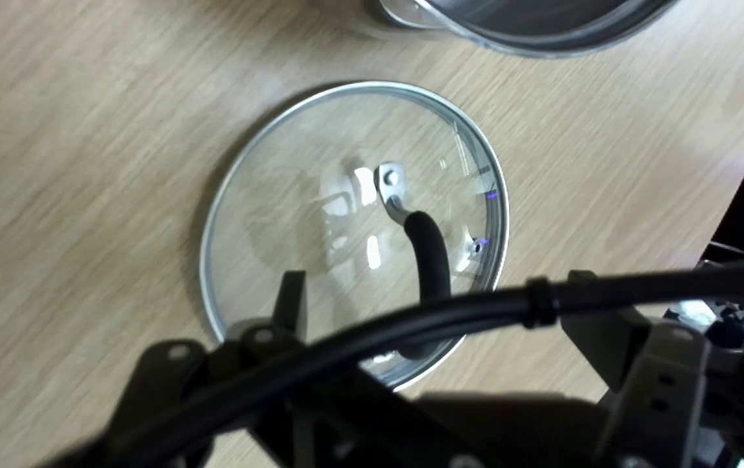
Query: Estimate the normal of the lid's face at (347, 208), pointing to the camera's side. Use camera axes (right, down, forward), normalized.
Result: x=0.43, y=0.29, z=-0.85
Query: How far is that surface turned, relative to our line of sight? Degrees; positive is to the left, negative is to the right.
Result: -24
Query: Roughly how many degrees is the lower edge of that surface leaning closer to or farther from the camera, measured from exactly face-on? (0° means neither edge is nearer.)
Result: Farther by 15 degrees.
